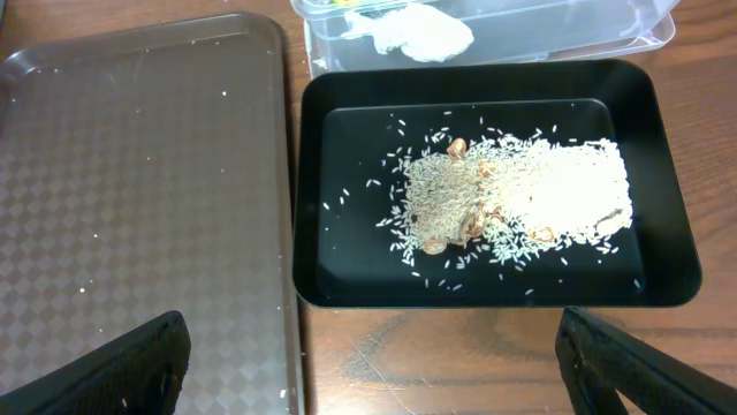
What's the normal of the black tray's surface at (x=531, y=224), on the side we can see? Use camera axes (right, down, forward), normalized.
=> (-0.07, -0.27, -0.96)
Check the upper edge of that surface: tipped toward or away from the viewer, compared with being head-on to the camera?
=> away from the viewer
